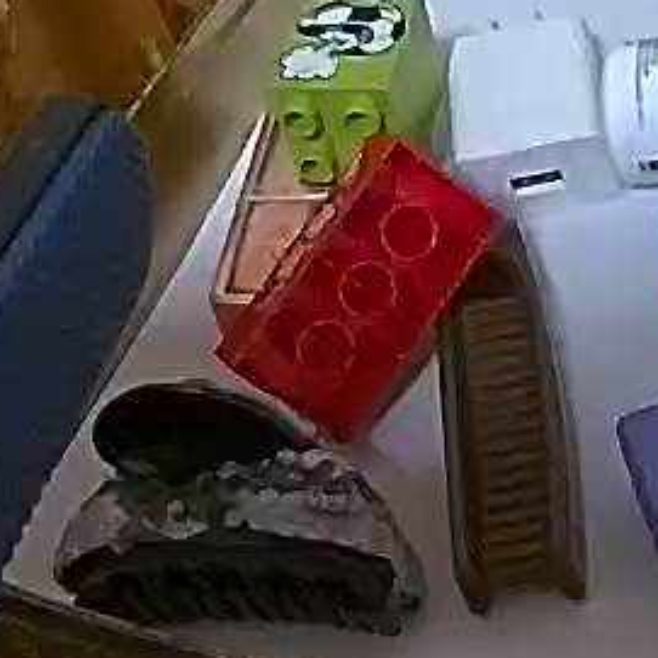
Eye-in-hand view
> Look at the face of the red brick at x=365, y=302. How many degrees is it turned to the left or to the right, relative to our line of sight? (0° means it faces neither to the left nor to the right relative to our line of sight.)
11° to the right
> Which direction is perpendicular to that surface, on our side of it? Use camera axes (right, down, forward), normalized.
[0.17, 0.11, -0.98]
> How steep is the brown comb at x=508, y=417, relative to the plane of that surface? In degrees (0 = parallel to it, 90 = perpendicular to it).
46°
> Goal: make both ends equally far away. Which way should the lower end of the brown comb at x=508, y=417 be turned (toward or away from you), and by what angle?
turn it 39° away from me
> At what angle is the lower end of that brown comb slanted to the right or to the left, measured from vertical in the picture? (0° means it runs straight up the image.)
4° to the right
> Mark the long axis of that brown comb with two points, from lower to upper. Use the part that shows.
x=524, y=613 and x=495, y=220
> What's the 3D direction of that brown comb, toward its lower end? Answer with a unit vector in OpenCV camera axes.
[-0.05, 0.74, -0.67]
